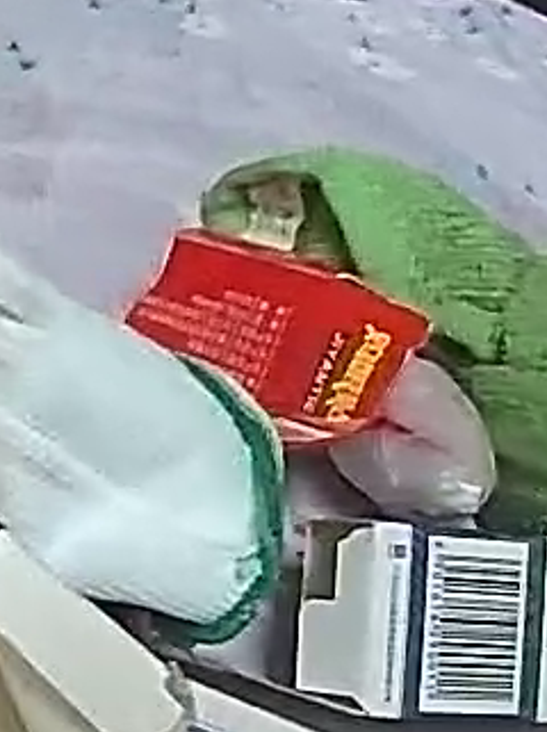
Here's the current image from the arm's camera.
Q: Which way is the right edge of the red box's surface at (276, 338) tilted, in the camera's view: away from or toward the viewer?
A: toward the viewer
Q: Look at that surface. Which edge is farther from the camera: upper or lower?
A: the upper edge
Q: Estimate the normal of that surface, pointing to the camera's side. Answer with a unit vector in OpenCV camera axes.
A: (-0.54, -0.42, -0.73)
